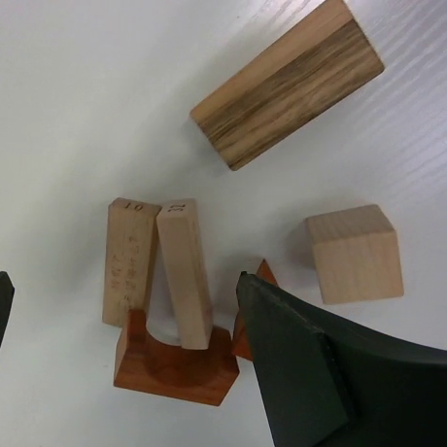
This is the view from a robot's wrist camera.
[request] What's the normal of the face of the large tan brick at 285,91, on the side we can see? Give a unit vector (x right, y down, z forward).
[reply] [-0.10, 0.35, -0.93]
